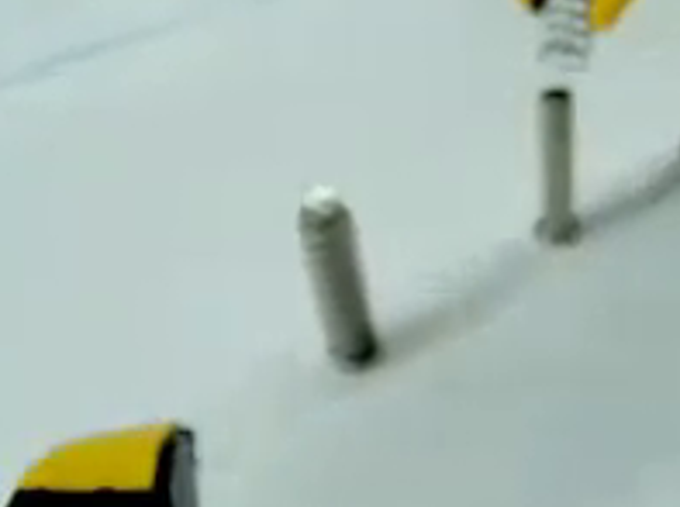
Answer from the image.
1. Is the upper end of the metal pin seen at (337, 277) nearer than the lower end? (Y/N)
Y
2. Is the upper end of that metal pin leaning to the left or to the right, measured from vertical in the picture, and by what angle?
12 deg left
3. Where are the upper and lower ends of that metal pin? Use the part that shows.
(320, 188) and (357, 366)
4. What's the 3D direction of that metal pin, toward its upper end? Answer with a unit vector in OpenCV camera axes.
[-0.14, -0.77, -0.63]
